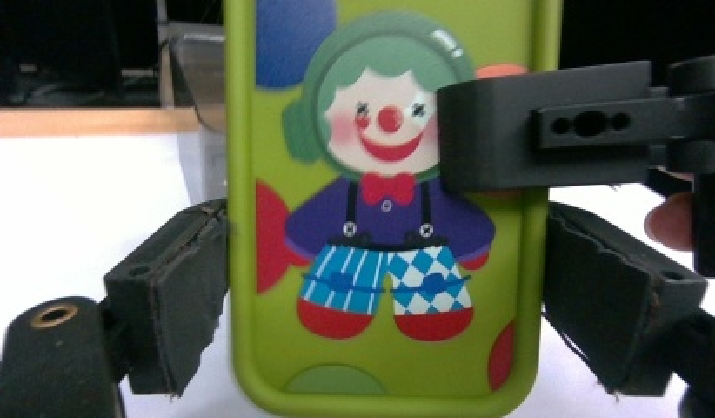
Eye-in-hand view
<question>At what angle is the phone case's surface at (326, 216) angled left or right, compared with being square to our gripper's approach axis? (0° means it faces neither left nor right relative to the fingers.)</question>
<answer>Left by 2°</answer>
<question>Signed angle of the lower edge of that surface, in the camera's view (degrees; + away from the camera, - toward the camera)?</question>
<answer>9</answer>
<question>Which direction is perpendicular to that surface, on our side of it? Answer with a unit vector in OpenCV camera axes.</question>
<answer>x=-0.01, y=0.13, z=-0.99</answer>
